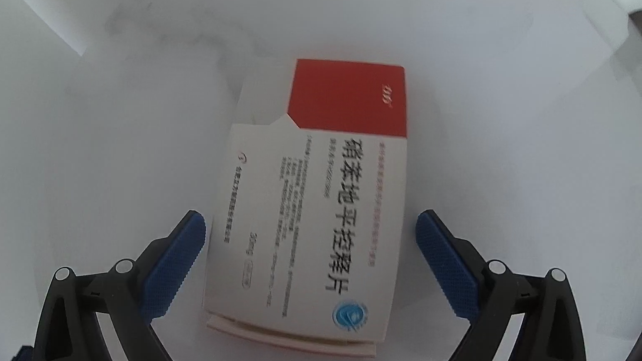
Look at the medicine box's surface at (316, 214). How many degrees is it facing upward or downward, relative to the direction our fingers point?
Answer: Upward by 33°.
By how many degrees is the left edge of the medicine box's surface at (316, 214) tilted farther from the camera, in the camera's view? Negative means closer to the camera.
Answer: 6
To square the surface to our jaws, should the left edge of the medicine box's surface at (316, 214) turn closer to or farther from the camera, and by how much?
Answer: Turn it closer to the camera by 8°.
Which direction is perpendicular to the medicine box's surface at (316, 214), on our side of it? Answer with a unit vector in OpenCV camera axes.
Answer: [-0.09, -0.17, -0.98]
